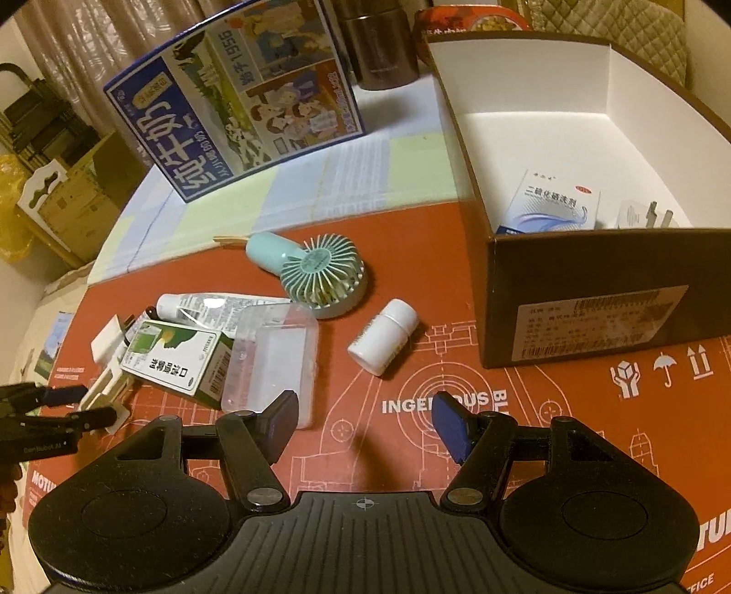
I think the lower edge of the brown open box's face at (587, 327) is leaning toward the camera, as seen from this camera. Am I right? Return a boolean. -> false
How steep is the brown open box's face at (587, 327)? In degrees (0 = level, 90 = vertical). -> 90 degrees
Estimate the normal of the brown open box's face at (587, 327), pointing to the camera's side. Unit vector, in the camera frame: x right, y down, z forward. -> x=-0.06, y=0.83, z=-0.56
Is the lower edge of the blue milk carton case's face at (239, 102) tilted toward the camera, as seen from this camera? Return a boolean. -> false
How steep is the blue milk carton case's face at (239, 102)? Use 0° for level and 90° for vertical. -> 89 degrees
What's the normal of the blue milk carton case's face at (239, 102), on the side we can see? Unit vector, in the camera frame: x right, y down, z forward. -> x=0.13, y=0.80, z=-0.58
